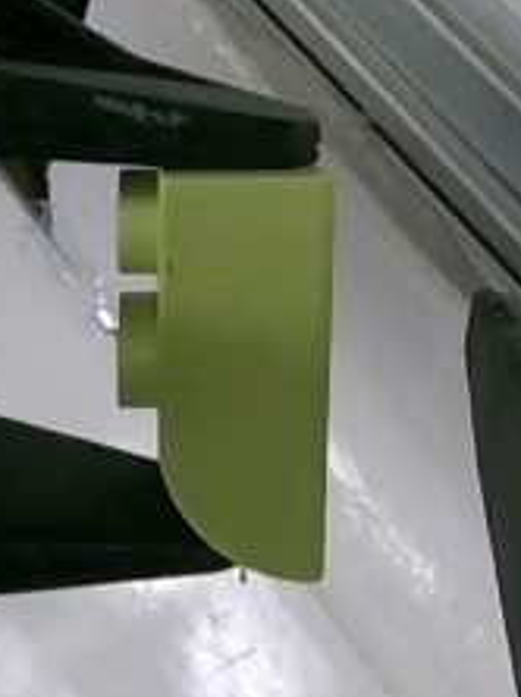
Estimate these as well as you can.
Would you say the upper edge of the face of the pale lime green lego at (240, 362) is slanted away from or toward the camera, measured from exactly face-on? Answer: toward the camera
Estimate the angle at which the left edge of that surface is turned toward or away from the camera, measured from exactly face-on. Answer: 1° toward the camera
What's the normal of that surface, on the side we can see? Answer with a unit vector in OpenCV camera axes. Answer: (0.04, 0.32, -0.95)
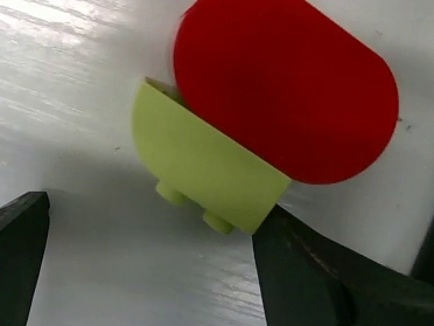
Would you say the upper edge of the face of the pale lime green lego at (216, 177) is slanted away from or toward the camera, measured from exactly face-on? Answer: toward the camera
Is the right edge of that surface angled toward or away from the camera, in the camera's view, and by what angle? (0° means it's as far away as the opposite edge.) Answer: 5° toward the camera
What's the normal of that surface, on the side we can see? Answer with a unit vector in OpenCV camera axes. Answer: (-0.08, 0.21, -0.97)
